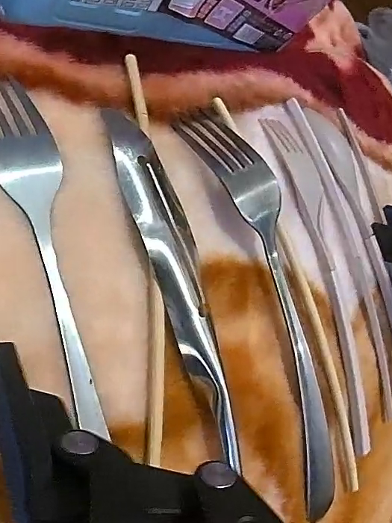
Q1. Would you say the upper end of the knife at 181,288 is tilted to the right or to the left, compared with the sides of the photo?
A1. Left.

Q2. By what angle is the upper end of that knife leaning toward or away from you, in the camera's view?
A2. Away by 2 degrees.

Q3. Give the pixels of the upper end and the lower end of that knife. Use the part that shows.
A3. 103,109 and 234,474

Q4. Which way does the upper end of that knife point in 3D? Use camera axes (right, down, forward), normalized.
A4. [-0.38, -0.92, 0.07]

